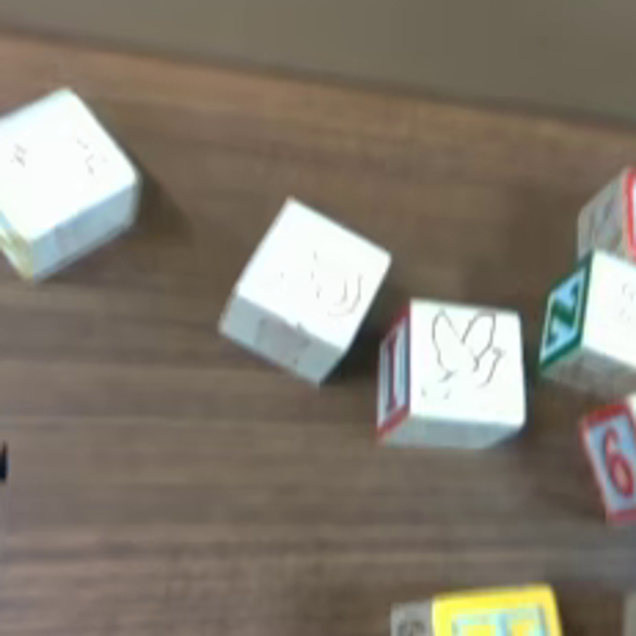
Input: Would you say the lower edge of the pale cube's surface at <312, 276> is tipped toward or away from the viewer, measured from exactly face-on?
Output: toward the viewer
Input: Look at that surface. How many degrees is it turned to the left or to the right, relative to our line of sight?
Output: to the right by 13 degrees
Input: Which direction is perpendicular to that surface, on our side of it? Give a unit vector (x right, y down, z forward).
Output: [0.22, -0.28, -0.93]
